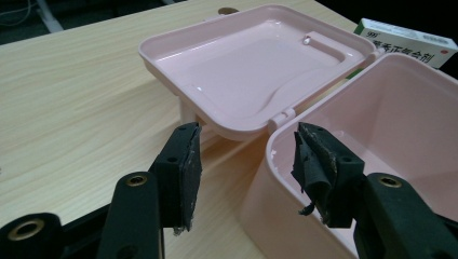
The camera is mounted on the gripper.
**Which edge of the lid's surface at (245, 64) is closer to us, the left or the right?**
Left.

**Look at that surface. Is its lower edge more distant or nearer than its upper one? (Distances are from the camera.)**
Nearer.

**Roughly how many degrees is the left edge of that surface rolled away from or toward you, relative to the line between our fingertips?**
5° toward.

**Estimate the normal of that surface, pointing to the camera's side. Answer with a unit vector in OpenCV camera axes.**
x=0.08, y=-0.66, z=-0.74

